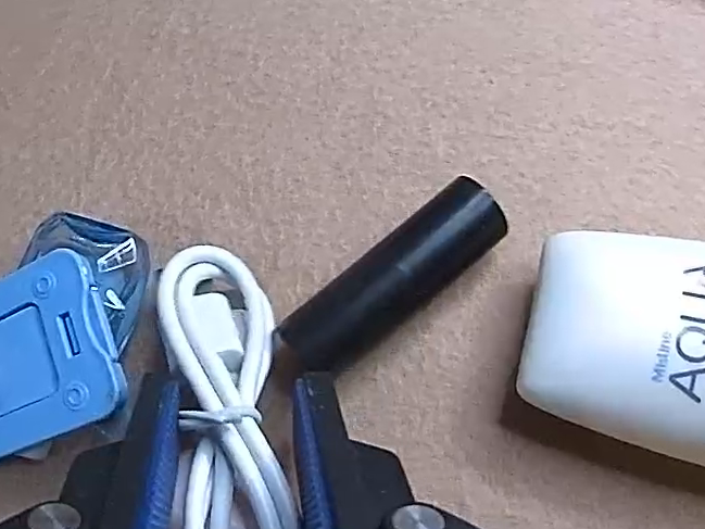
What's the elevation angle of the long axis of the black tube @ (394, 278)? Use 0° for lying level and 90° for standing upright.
1°.

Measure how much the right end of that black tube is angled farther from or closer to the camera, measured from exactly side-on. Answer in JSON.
{"direction": "farther", "degrees": 12}

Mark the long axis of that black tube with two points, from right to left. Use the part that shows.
(489, 194) and (296, 360)

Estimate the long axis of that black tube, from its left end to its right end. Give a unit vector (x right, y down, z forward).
x=0.76, y=-0.63, z=0.16

